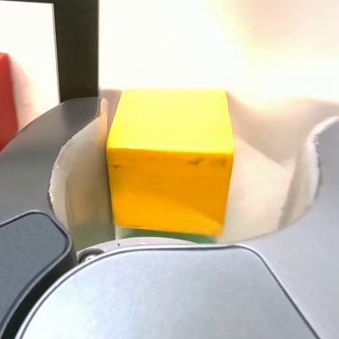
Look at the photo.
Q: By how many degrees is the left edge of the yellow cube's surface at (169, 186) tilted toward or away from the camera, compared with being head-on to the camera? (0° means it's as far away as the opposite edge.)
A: 2° away from the camera
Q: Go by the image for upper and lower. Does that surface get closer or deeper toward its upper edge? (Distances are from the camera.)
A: Closer
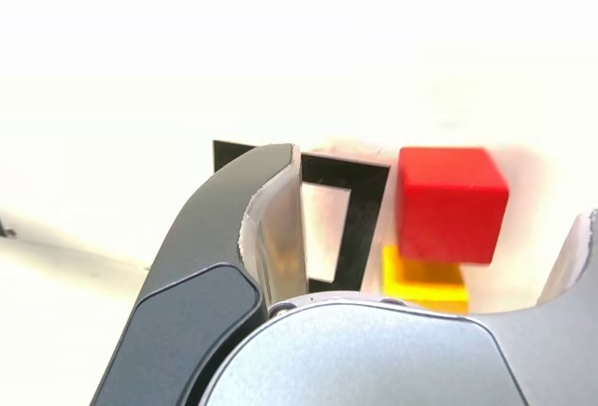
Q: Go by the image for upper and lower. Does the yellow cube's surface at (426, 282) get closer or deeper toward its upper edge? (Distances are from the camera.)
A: Deeper
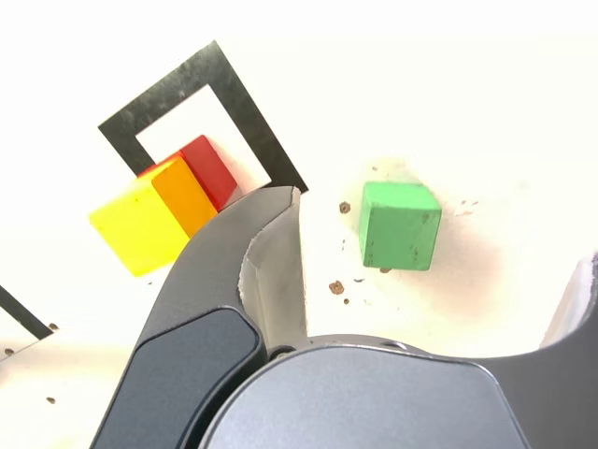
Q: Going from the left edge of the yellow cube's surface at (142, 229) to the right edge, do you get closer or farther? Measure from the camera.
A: Closer
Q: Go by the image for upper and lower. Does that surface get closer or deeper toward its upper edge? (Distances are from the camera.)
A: Closer
